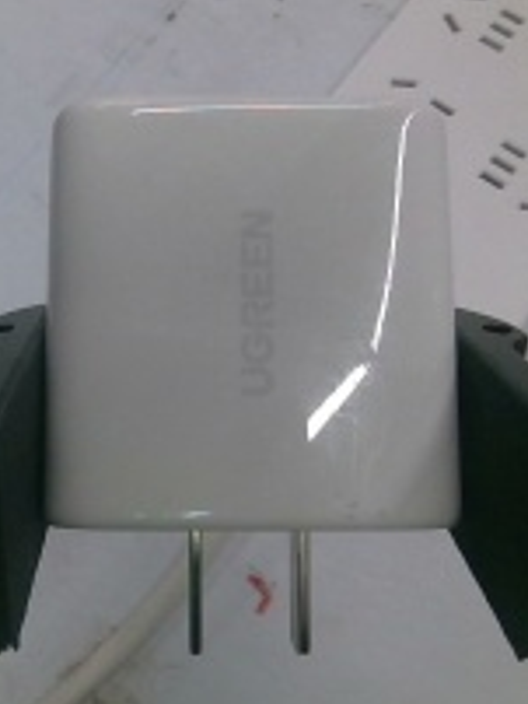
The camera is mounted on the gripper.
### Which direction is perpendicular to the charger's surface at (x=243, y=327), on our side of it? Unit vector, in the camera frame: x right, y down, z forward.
[0.10, -0.11, -0.99]

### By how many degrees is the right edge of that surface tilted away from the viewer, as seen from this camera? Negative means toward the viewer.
4

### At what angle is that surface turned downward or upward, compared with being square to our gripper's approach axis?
23 degrees up

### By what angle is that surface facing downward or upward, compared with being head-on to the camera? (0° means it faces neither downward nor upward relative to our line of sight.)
8 degrees up

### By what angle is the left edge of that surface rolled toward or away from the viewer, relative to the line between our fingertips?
1 degree away

